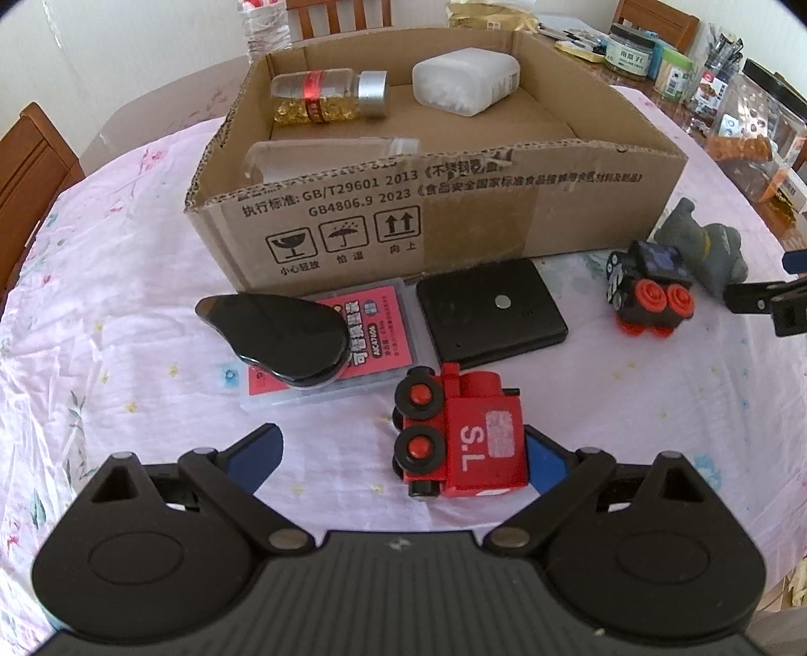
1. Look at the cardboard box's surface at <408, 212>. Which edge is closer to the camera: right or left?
The left edge.
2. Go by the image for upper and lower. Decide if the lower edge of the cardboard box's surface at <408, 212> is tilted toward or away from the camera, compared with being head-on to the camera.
Away from the camera.
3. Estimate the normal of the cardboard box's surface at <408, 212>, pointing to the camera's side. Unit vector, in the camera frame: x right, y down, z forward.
x=0.18, y=0.84, z=-0.52
